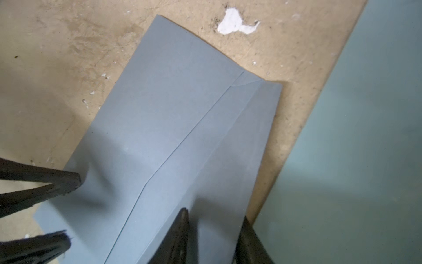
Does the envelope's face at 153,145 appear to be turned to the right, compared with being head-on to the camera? No
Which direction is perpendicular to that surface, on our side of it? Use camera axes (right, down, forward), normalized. x=-0.26, y=-0.13, z=-0.96
